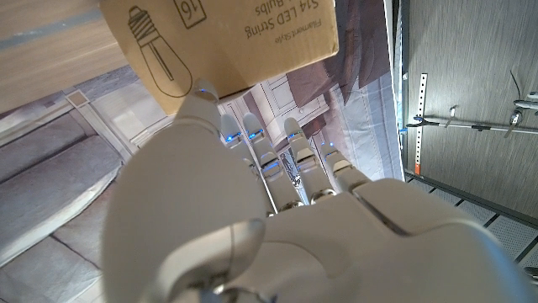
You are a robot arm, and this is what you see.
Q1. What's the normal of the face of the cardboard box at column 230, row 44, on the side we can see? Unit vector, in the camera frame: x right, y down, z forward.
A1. x=-0.18, y=0.52, z=-0.83

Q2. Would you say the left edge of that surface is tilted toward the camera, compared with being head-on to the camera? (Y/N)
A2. N

